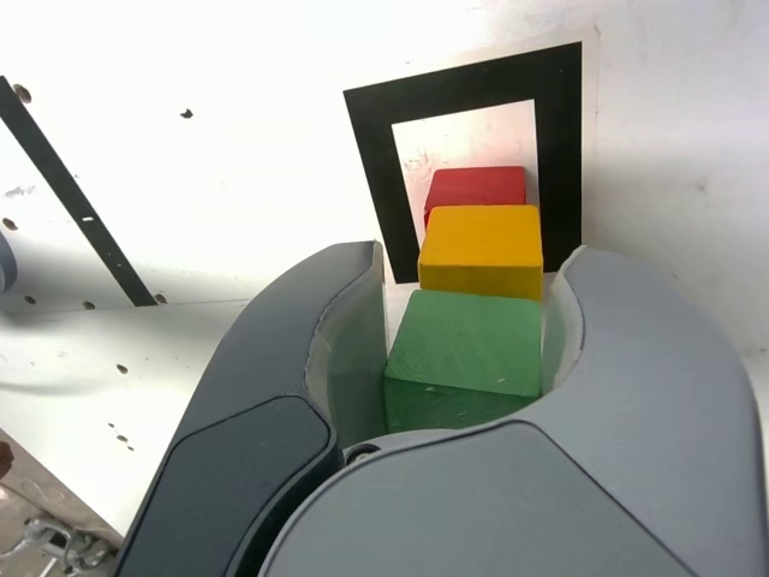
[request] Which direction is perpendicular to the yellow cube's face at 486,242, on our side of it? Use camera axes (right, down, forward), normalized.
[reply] (-0.13, -0.76, -0.64)
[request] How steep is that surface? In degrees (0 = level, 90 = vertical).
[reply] 87 degrees
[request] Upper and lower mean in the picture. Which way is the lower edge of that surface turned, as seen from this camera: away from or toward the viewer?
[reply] Toward the viewer
